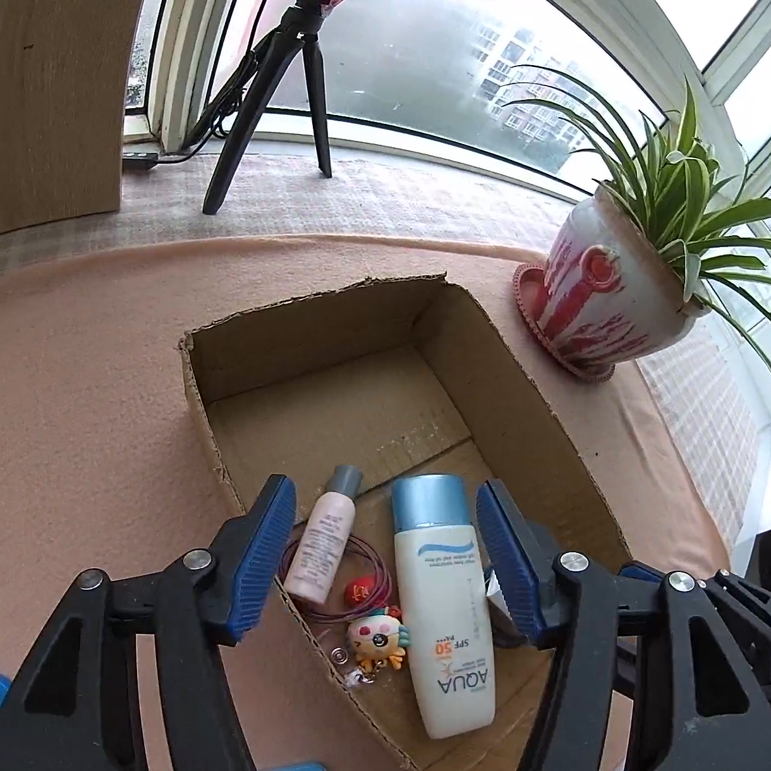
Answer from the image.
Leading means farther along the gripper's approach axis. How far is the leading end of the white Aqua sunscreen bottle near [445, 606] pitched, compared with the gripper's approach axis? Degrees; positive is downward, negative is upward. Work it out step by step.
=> Ends: upper [425, 473]; lower [462, 736]
Axis, lower to upper (right, down, forward): x=-0.11, y=-0.85, z=0.52
Fingers: x=-0.01, y=-0.28, z=0.96
Result: -42
